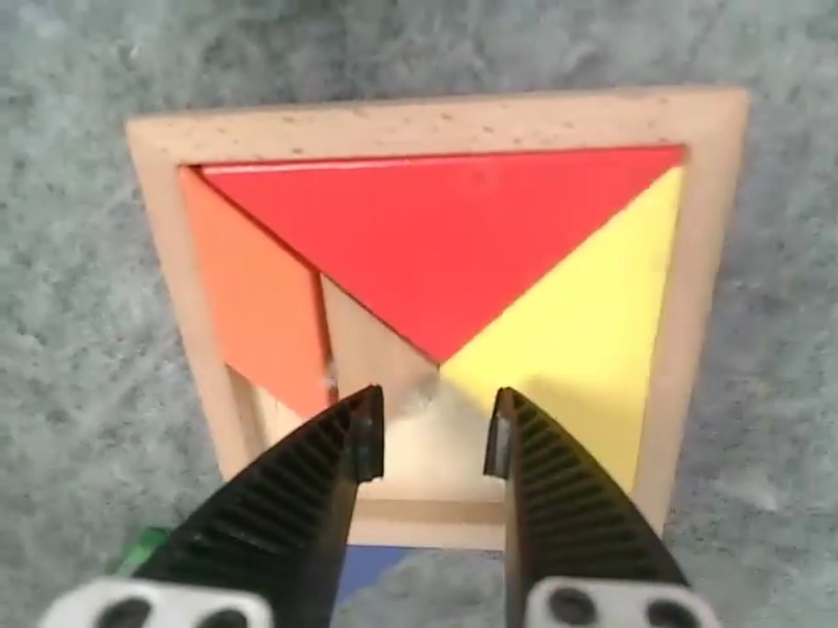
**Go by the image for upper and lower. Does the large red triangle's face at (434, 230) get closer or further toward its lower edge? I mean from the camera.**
further

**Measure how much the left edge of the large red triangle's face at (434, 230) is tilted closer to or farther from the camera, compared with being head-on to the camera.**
1° farther

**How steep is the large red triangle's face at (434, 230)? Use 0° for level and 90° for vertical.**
0°

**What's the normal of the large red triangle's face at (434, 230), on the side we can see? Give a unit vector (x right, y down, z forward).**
[-0.03, 0.49, -0.87]

